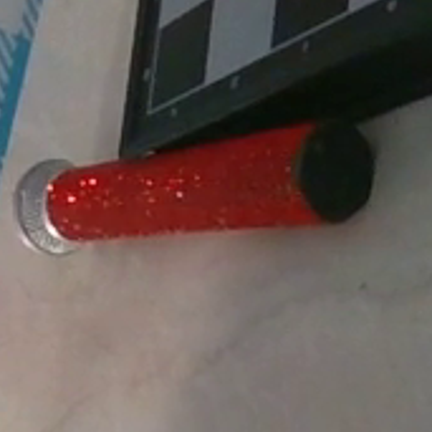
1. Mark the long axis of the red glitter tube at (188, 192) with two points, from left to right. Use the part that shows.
(16, 213) and (373, 169)
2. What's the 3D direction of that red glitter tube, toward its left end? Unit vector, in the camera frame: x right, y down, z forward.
[-0.64, 0.04, 0.76]
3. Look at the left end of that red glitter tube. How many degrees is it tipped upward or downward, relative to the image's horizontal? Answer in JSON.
{"direction": "down", "degrees": 7}
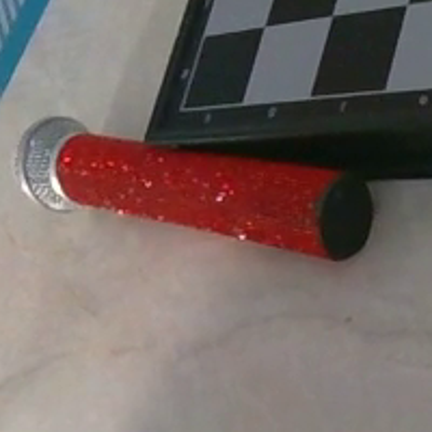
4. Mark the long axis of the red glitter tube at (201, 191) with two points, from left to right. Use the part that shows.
(16, 153) and (370, 227)
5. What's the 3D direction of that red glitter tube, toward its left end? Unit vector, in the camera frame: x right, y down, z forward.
[-0.69, -0.14, 0.71]
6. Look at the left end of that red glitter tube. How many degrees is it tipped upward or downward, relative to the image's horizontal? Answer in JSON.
{"direction": "up", "degrees": 12}
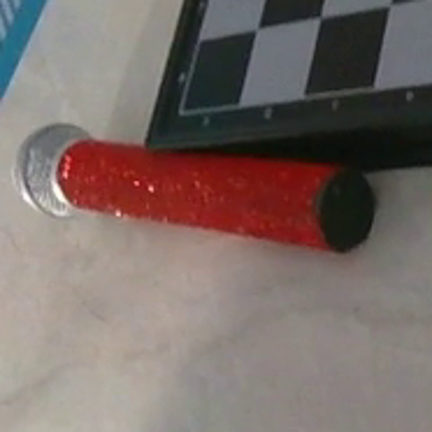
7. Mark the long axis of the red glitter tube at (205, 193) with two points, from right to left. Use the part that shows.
(373, 217) and (17, 166)
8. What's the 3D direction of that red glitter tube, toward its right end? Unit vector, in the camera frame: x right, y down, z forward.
[0.67, 0.10, -0.74]
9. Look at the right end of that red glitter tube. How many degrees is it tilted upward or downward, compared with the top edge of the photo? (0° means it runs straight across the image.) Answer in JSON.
{"direction": "down", "degrees": 8}
